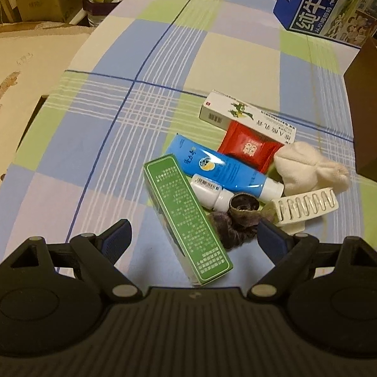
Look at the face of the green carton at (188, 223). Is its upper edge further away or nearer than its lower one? further away
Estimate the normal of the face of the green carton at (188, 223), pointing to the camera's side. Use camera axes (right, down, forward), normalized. x=0.07, y=-0.36, z=-0.93
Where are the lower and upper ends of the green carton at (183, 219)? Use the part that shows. (214, 279) and (154, 159)
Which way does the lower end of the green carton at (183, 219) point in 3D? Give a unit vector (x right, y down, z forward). x=0.44, y=0.85, z=-0.29
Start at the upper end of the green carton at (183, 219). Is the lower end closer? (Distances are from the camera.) yes
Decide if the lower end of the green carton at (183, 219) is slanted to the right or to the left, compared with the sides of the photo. right
